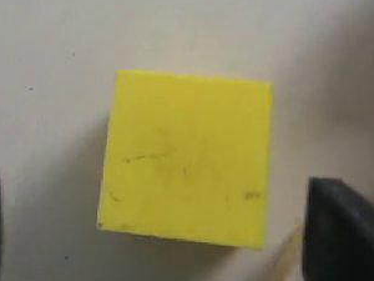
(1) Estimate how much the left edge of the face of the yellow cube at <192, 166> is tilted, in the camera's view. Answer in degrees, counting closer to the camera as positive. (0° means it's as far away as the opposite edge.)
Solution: -1
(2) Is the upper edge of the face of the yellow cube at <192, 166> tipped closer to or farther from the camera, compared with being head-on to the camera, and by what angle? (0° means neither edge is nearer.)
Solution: 3 degrees farther from the camera
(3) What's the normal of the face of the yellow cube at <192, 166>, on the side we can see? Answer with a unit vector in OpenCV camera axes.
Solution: [-0.02, -0.10, -0.99]
